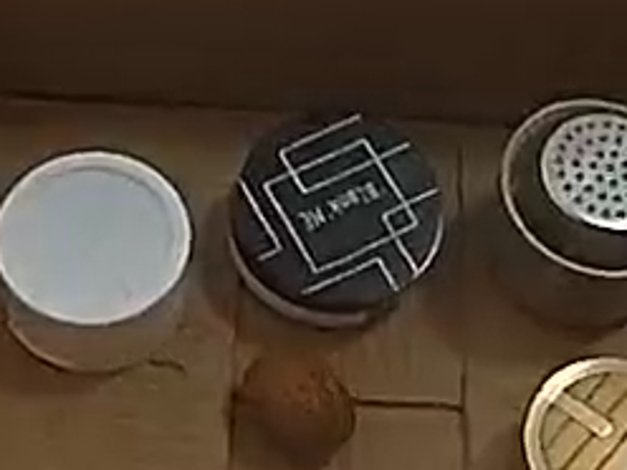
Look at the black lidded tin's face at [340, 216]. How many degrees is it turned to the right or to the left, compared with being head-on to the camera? Right by 11°.
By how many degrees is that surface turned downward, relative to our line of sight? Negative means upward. -23
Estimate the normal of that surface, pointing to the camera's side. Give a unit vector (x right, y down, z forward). x=0.16, y=-0.38, z=-0.91
